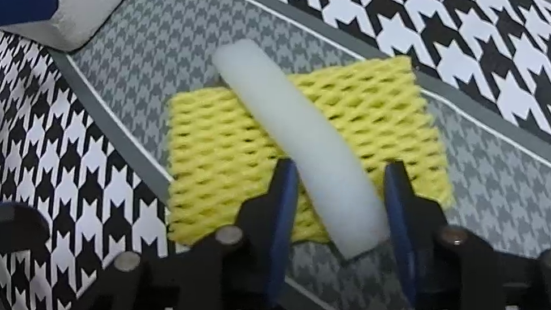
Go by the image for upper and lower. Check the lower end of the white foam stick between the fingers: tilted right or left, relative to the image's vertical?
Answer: Right
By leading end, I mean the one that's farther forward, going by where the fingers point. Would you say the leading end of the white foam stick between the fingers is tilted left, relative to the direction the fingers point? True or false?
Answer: True
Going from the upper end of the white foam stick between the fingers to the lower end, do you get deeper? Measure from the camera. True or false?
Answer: False
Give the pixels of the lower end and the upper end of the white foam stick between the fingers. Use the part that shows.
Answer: (384,240) and (232,40)
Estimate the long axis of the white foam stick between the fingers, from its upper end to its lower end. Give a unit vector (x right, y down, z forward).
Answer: [0.50, 0.74, -0.44]
